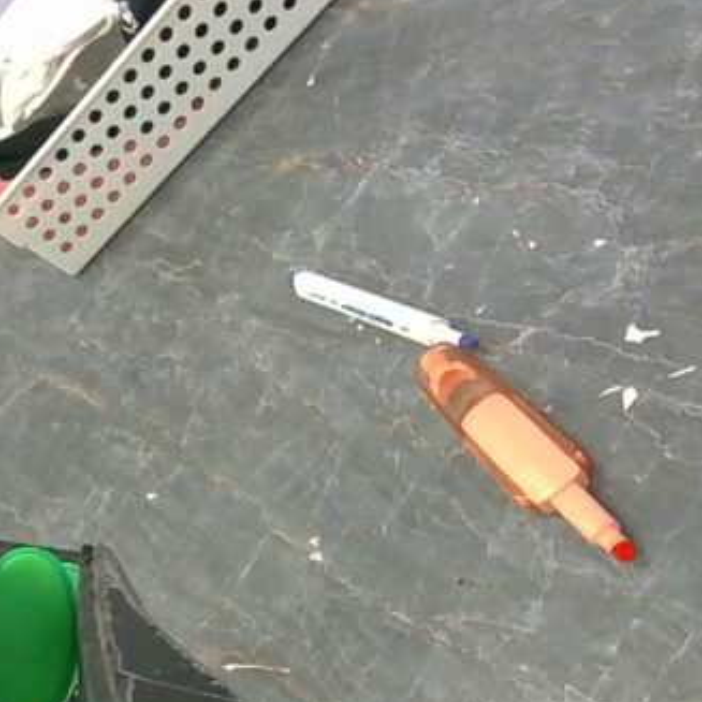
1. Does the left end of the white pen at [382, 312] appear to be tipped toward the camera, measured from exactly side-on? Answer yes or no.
no
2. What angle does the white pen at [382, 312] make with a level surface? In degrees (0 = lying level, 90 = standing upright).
0°
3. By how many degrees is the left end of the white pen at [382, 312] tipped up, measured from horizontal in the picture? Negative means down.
20
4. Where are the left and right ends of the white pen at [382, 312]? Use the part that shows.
[292, 280] and [477, 346]
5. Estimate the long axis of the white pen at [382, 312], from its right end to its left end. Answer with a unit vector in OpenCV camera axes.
[-0.67, -0.30, 0.68]
